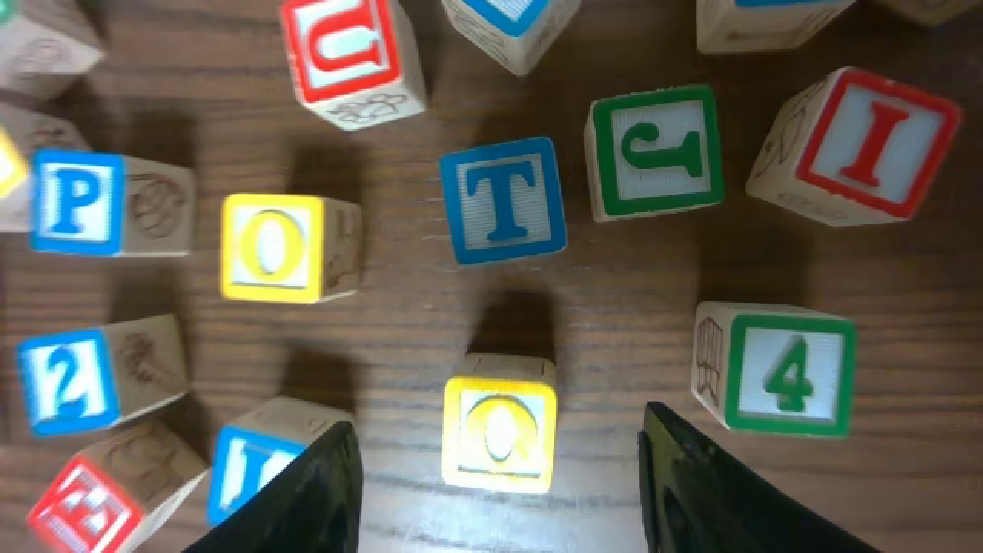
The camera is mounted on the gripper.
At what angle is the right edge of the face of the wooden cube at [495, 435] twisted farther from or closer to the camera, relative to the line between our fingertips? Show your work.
Normal (right, down, forward): (-0.10, 0.08, -0.99)
Line between the fingertips: (1.00, 0.01, 0.00)
Result: 6 deg closer to the camera

